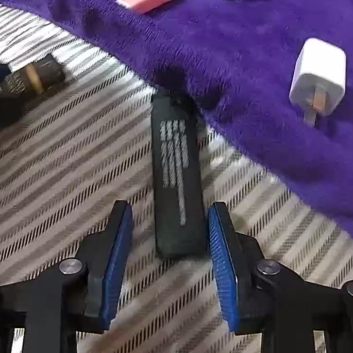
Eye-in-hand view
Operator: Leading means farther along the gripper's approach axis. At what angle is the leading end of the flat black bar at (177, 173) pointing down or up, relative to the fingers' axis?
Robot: up by 47 deg
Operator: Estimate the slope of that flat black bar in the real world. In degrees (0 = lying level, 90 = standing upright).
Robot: 3 deg
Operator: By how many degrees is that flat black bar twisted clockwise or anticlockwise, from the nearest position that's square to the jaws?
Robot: anticlockwise by 5 deg
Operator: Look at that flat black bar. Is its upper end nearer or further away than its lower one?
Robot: further away
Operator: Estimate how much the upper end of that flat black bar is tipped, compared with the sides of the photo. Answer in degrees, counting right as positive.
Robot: -4
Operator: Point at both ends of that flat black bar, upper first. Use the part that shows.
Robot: (171, 87) and (183, 259)
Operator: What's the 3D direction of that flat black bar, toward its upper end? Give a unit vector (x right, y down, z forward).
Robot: [-0.07, -0.94, 0.35]
